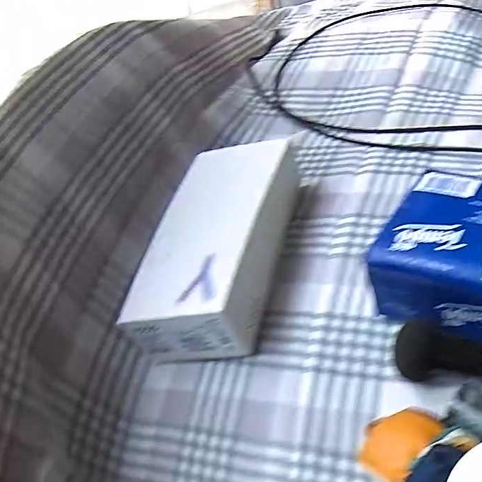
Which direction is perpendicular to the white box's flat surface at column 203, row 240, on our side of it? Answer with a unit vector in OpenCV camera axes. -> (-0.37, -0.69, -0.63)
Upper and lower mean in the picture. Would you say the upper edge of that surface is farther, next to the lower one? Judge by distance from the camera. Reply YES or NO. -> YES
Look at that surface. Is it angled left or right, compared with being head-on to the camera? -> left
